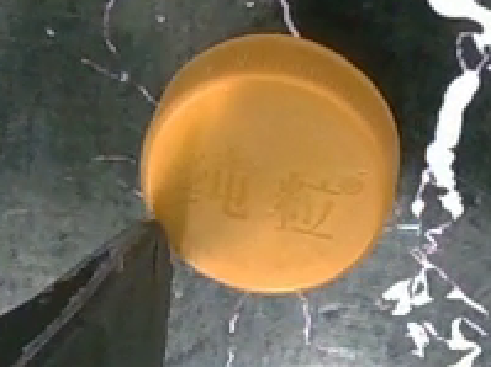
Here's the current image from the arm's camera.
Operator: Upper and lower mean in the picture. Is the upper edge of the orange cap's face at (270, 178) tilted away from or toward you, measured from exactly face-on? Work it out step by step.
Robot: Normal (right, down, forward): [-0.13, 0.50, -0.86]
Result: toward
